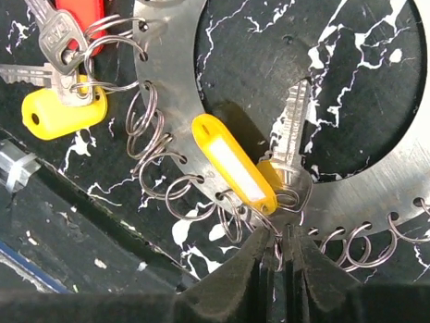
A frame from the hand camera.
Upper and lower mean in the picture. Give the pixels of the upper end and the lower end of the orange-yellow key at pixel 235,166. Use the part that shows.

196,117 and 272,212

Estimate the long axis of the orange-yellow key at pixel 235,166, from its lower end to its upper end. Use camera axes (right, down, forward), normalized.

[-0.62, -0.78, -0.06]

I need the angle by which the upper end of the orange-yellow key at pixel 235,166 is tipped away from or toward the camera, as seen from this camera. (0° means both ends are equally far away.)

toward the camera by 6°

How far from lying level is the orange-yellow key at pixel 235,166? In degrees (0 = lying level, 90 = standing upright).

0°

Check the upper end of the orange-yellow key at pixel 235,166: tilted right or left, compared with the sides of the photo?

left

